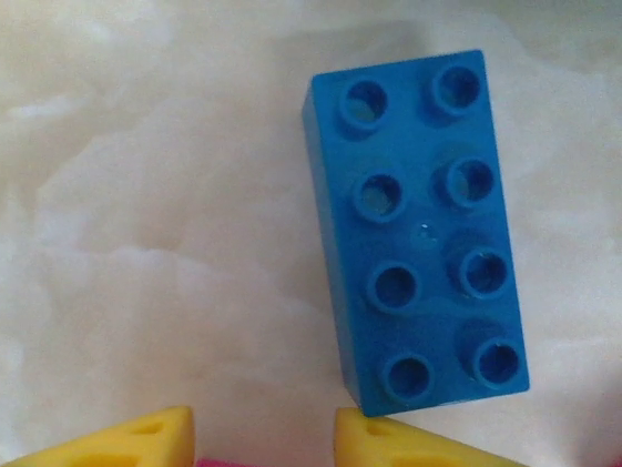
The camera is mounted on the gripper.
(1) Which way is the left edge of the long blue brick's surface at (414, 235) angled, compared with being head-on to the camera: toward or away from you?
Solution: Toward me.
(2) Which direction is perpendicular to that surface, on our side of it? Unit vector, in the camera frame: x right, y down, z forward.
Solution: (0.10, -0.05, -0.99)
